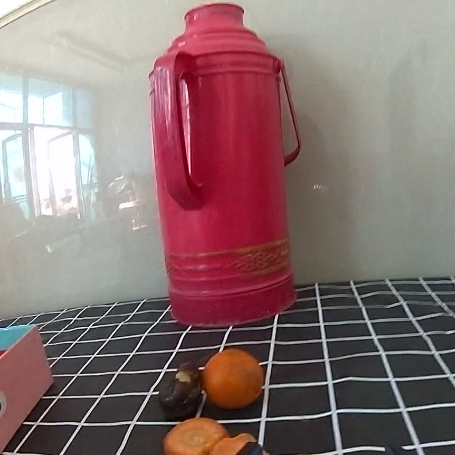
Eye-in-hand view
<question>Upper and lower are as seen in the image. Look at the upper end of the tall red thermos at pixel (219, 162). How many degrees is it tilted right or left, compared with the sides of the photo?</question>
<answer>Left by 1°.</answer>
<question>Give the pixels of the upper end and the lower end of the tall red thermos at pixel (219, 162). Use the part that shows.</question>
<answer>(222, 2) and (229, 326)</answer>
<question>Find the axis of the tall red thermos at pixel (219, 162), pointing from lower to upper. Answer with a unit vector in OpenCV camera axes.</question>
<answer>[-0.07, -0.99, -0.16]</answer>
